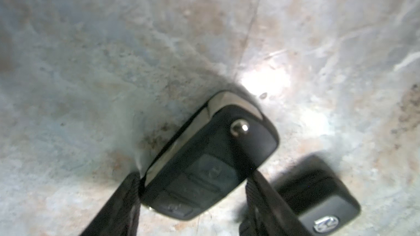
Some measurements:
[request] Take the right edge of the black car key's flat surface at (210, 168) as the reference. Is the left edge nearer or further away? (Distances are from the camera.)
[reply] Nearer
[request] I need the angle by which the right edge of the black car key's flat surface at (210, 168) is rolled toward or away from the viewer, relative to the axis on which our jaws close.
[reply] Away by 2 deg
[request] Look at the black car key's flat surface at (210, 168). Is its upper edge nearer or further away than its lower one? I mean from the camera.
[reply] Nearer
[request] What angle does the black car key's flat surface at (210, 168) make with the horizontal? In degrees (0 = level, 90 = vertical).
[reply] 1 deg
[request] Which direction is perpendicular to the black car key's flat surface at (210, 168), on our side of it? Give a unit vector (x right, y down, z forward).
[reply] x=0.11, y=0.61, z=-0.79
